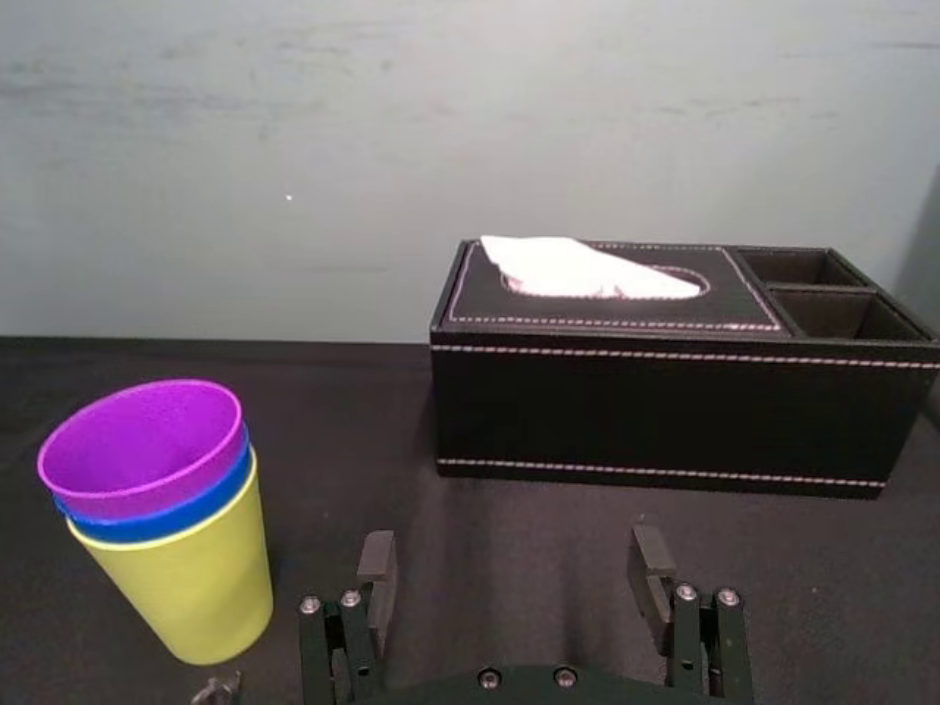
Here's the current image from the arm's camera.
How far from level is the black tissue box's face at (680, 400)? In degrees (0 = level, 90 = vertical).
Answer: 89 deg
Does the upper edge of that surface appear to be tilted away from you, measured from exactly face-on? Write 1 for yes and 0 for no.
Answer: 0
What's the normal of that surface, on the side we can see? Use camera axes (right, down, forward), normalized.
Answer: x=-0.11, y=0.53, z=-0.84
